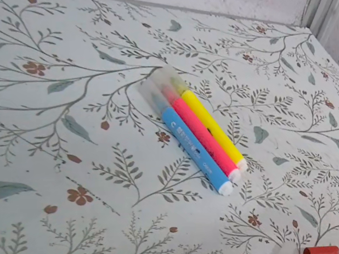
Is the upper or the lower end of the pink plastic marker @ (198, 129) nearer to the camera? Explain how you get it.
Ends: upper (153, 72); lower (238, 179)
Axis, lower to upper (right, down, forward): [-0.49, -0.62, 0.62]
Result: Lower.
